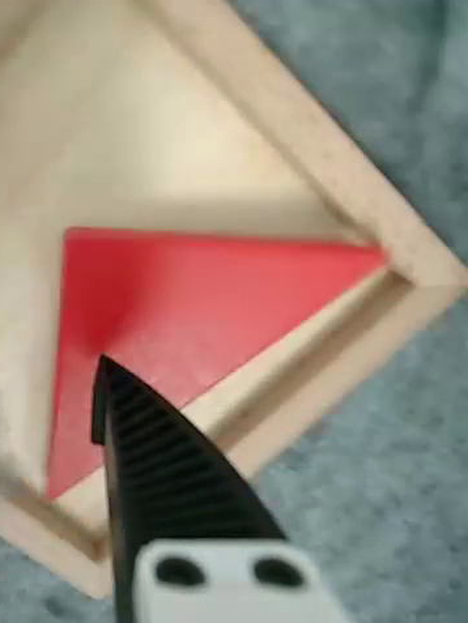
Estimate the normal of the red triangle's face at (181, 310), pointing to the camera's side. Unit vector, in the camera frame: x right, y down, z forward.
[0.27, 0.32, -0.91]
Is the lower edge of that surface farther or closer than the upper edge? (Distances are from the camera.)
farther
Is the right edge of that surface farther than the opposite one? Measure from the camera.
yes
